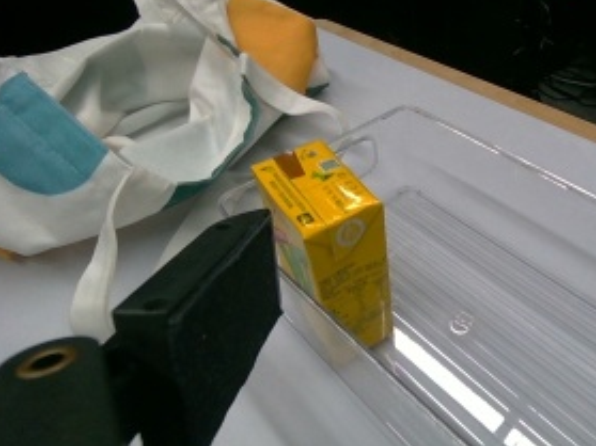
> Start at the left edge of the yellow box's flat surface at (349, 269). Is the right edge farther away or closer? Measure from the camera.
farther away
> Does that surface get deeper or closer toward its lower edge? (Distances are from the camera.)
deeper
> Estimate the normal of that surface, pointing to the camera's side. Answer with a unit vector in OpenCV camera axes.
(0.41, 0.54, -0.74)
